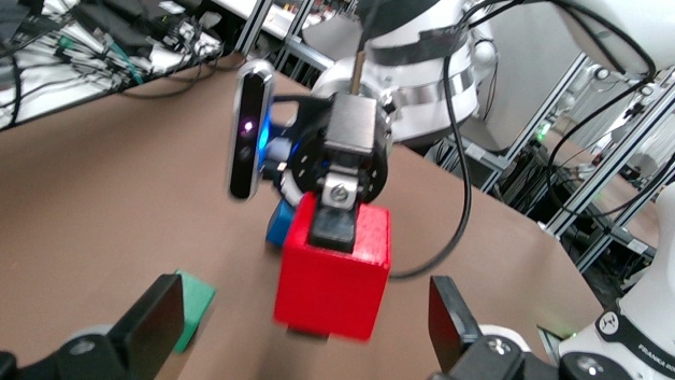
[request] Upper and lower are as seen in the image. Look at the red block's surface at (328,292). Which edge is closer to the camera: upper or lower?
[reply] upper
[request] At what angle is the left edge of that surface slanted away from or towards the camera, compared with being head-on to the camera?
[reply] away by 6 deg
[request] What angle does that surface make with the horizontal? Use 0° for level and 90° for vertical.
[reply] 88 deg
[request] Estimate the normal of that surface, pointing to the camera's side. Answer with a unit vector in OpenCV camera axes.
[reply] (-0.07, 0.45, -0.89)
